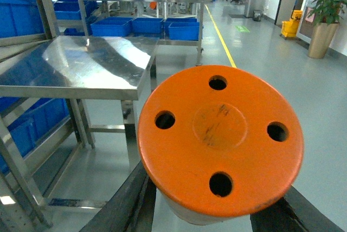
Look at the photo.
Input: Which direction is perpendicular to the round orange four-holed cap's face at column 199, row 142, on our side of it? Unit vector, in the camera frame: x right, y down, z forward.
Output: x=-0.05, y=-0.11, z=-0.99
